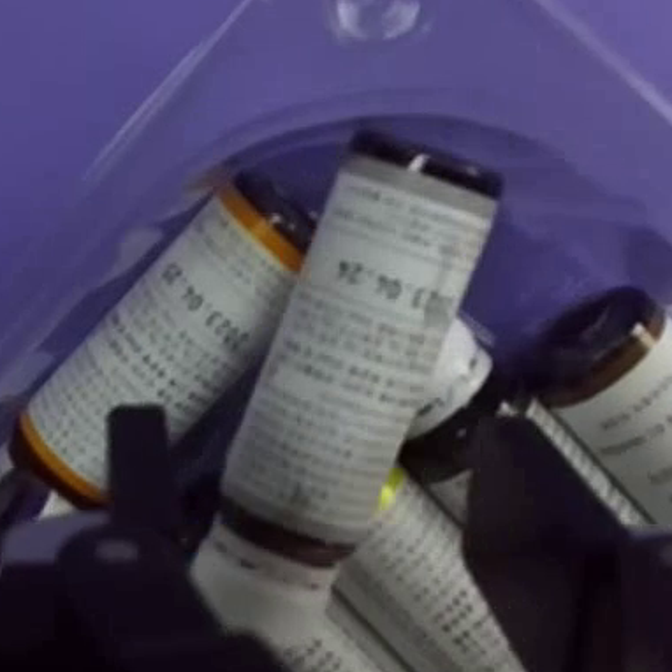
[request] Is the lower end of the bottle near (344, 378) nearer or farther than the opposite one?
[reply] farther
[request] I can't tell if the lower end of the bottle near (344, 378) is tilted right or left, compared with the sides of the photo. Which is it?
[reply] left
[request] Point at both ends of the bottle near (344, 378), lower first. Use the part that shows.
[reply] (251, 600) and (439, 152)
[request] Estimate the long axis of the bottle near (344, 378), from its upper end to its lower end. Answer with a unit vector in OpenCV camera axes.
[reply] x=-0.36, y=0.89, z=0.27
